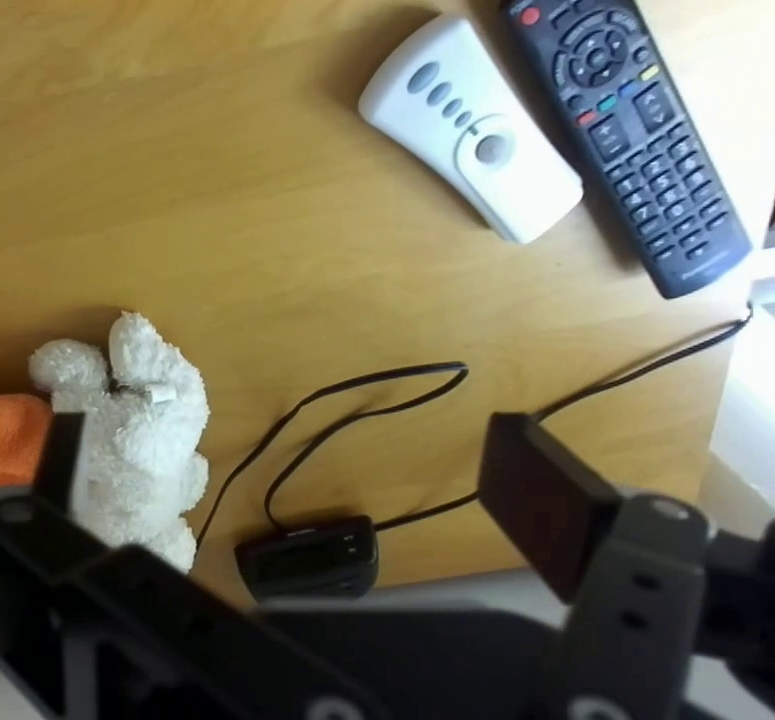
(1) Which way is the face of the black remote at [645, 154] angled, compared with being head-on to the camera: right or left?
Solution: Right.
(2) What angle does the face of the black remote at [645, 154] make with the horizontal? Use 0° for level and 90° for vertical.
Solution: 0 degrees.
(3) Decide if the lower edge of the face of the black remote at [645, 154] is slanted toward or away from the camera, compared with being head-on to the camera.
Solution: Away from the camera.
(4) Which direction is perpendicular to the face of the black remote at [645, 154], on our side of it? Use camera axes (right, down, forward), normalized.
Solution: (0.28, 0.51, -0.81)
